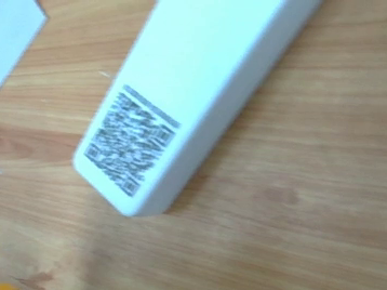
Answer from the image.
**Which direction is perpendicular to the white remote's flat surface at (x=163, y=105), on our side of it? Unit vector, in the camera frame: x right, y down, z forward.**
[-0.44, -0.06, -0.90]

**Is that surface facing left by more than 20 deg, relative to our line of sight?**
Yes

